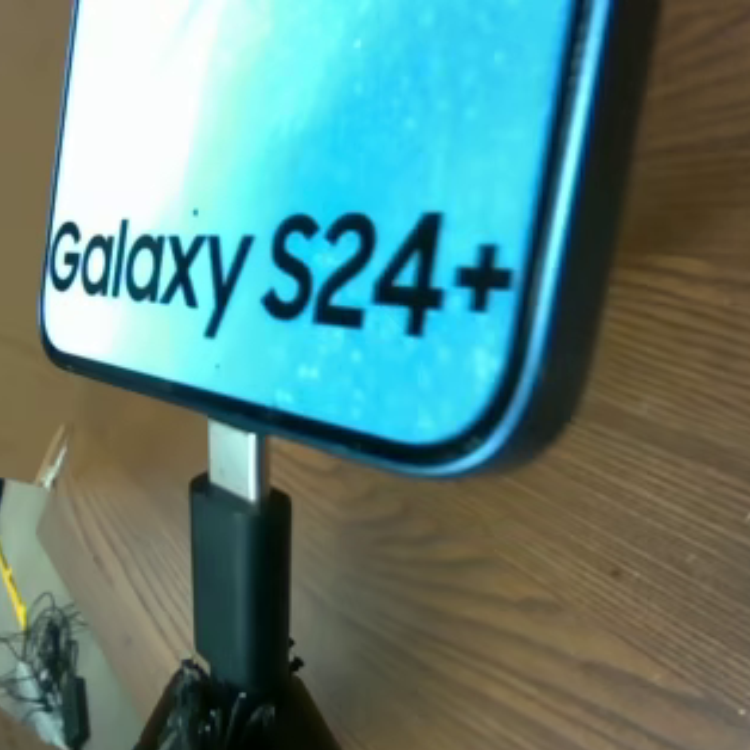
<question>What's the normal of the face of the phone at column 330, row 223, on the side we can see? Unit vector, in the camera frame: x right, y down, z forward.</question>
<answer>x=-0.63, y=-0.10, z=-0.77</answer>
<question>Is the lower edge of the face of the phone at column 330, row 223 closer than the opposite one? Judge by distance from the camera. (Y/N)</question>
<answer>Y</answer>
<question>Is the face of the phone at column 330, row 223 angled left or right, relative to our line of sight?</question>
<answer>left</answer>
